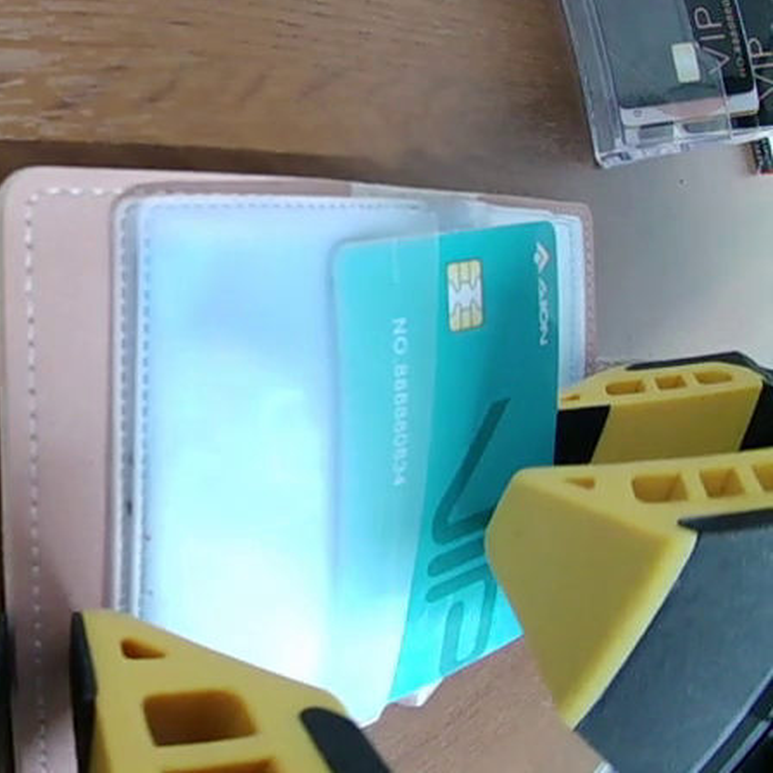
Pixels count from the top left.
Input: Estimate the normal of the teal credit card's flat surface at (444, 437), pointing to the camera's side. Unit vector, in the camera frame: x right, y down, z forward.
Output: (0.54, 0.15, -0.83)
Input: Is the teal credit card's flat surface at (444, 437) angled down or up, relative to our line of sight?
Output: Down
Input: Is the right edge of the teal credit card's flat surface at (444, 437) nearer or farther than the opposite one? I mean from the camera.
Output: Farther
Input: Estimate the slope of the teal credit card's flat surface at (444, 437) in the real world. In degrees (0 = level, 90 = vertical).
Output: 15°
